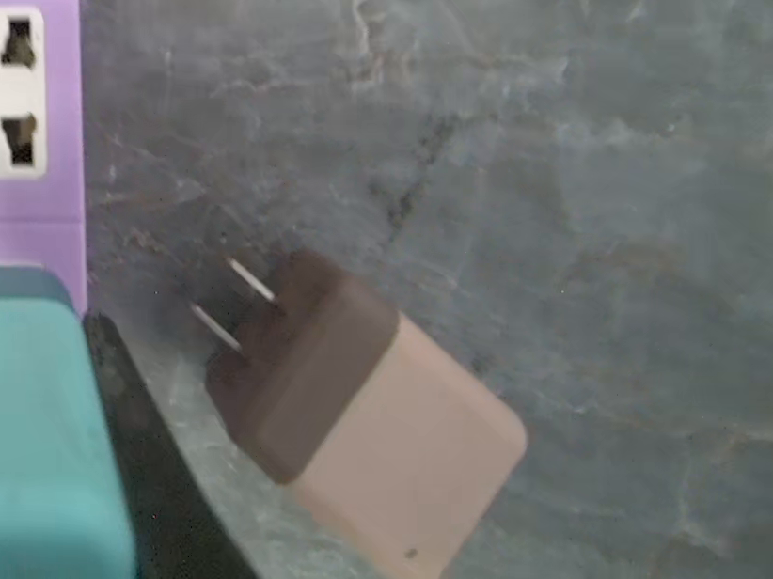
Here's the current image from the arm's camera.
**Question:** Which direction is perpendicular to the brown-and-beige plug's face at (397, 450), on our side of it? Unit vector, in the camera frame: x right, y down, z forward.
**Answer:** [0.47, 0.27, -0.84]

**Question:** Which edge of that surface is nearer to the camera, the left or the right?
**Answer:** The left edge

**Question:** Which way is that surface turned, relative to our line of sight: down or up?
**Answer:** Down

